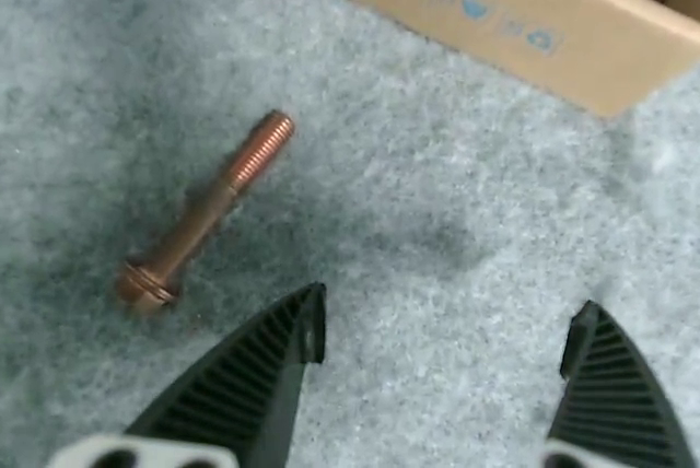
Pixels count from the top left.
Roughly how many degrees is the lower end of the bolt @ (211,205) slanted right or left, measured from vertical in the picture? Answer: 40 degrees left
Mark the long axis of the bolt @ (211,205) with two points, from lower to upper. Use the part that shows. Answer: (129,304) and (286,114)
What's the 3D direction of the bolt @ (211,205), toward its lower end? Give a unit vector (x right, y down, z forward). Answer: (-0.57, 0.80, -0.19)
